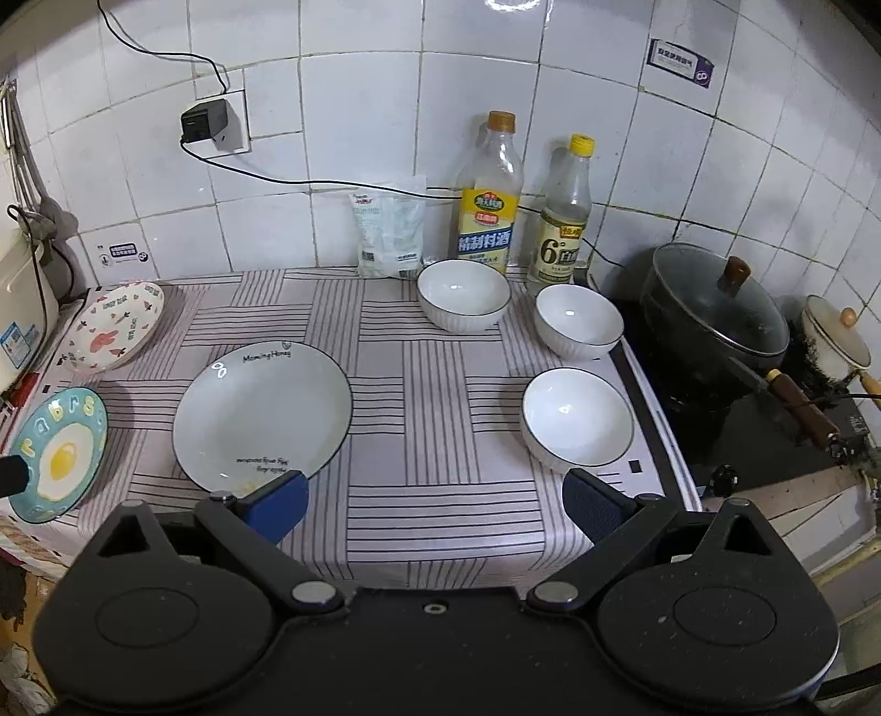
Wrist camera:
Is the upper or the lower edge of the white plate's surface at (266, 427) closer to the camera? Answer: lower
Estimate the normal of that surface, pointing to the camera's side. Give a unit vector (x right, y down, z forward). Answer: (0.07, -0.71, -0.70)
